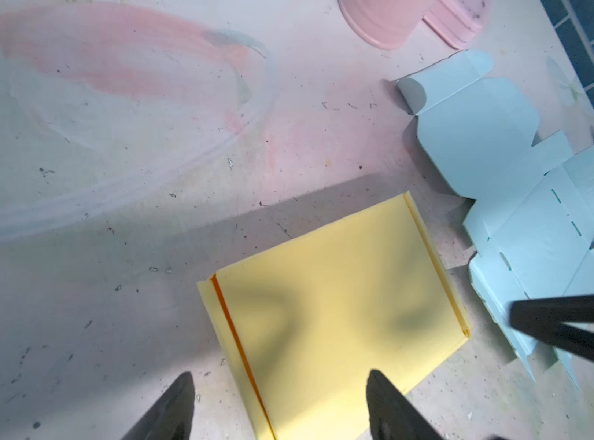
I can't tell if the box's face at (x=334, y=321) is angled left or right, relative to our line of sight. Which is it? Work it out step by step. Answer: Normal (right, down, forward): (0.38, -0.27, -0.88)
Result: right
